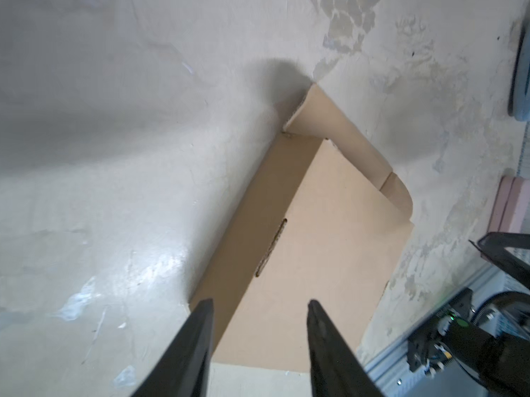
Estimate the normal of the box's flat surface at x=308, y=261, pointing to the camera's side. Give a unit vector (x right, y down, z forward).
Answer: x=0.49, y=0.25, z=-0.84
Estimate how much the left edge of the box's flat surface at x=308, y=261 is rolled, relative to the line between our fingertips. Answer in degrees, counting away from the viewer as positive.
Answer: -27
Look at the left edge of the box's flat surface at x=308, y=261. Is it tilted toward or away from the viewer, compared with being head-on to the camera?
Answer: toward the viewer
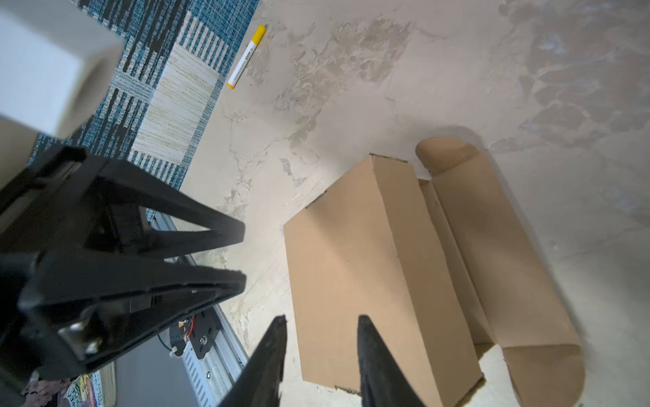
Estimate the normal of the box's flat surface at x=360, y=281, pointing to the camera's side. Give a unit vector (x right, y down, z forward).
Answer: x=-0.80, y=-0.05, z=-0.60
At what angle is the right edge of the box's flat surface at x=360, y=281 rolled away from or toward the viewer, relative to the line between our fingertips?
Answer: toward the viewer by 55 deg
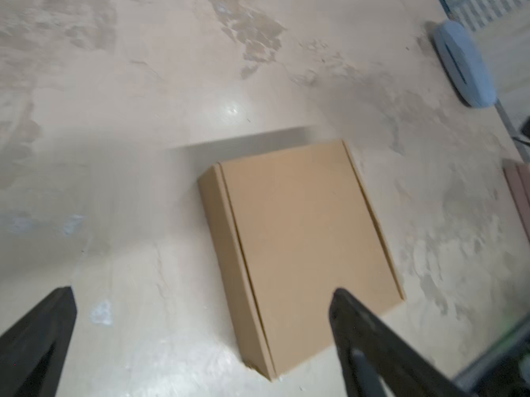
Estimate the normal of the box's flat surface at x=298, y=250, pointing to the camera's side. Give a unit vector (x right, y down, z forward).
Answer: x=0.52, y=-0.17, z=-0.84
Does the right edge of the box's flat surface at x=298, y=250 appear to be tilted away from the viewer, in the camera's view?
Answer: yes
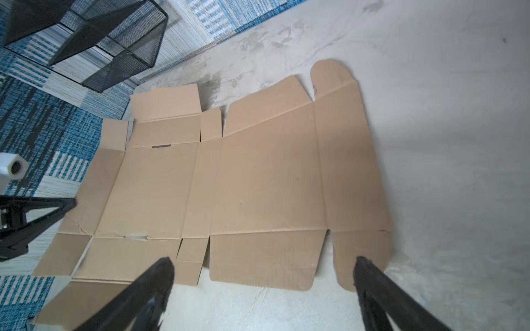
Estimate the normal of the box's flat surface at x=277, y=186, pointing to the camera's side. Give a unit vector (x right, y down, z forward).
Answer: x=-0.50, y=-0.33, z=-0.80
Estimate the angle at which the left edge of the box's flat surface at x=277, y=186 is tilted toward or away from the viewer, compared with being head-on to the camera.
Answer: away from the viewer by 27 deg
